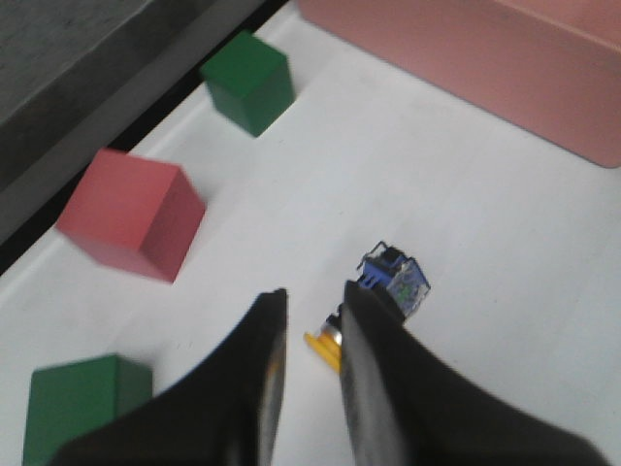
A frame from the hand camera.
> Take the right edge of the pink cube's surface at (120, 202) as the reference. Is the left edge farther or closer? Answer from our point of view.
Farther.
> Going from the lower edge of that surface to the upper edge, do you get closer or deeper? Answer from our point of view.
Deeper.
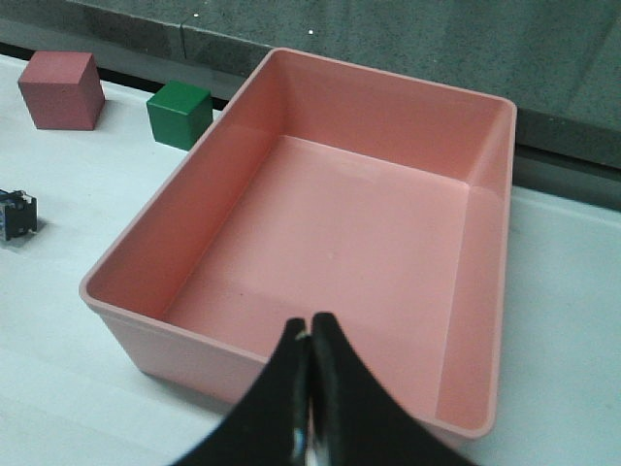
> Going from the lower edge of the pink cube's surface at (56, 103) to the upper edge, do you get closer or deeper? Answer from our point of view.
Closer.
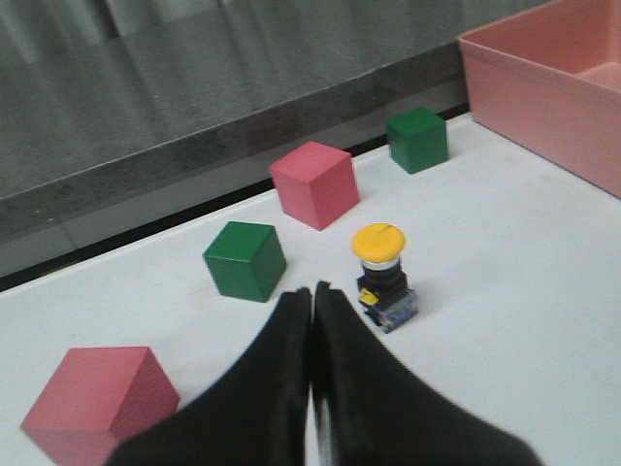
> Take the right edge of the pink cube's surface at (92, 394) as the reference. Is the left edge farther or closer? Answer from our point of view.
Farther.
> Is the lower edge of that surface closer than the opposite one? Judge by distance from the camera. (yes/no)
Yes.
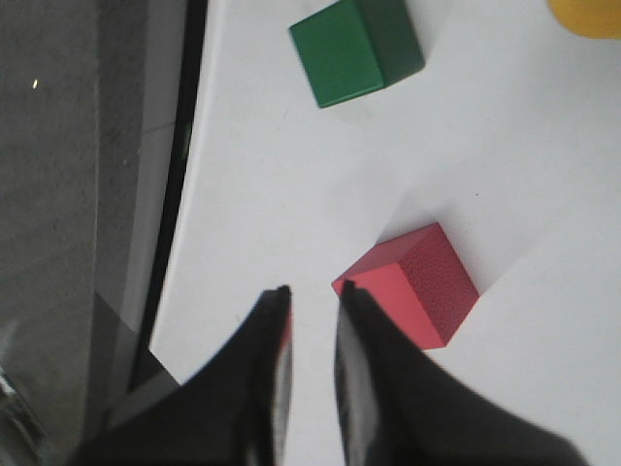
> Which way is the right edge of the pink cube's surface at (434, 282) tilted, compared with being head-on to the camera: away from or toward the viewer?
Away.
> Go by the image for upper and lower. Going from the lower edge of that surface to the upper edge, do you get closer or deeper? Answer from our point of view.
Deeper.
